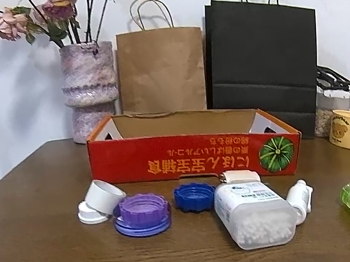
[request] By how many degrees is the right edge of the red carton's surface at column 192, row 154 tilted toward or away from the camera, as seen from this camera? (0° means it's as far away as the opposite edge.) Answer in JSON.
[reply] {"direction": "away", "degrees": 7}
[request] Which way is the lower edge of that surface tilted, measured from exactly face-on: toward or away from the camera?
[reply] away
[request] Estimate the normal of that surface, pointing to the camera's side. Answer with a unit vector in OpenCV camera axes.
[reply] x=0.06, y=0.26, z=-0.96
